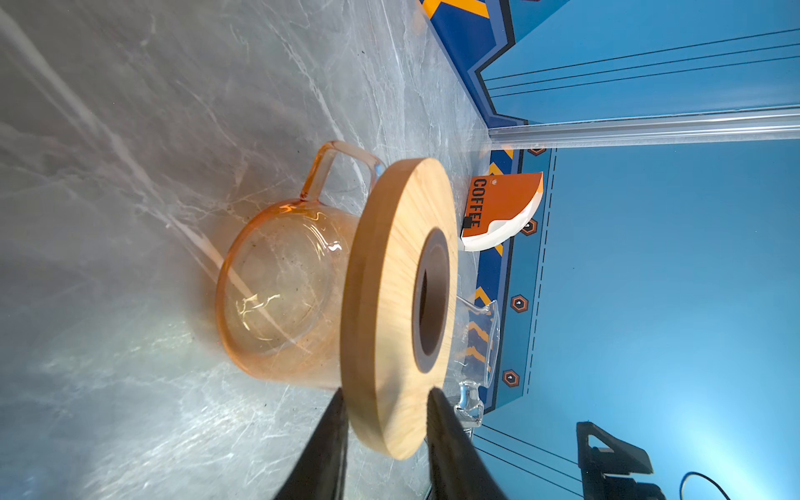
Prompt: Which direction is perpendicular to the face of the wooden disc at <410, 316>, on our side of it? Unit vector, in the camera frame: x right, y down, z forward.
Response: x=0.91, y=0.05, z=-0.40

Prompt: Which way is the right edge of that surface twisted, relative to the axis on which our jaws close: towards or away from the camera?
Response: Away from the camera.

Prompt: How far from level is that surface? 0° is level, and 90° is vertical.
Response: 5°.

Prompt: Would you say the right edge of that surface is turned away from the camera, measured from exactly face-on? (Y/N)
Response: Y

